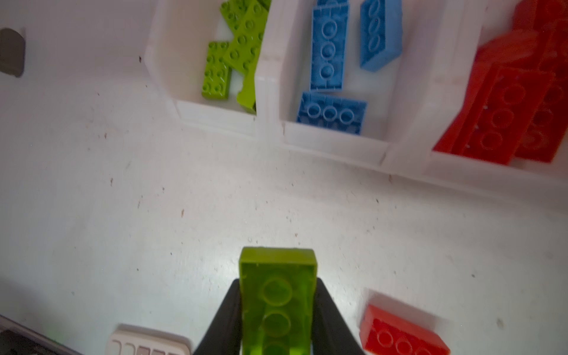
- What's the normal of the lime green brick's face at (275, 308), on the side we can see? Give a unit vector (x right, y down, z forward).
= x=0.01, y=0.10, z=-0.99
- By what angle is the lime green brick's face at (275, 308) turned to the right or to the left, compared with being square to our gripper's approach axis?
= To the left by 3 degrees
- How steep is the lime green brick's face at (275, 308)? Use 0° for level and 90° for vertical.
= 13 degrees
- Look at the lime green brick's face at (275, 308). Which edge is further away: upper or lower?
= The lower edge
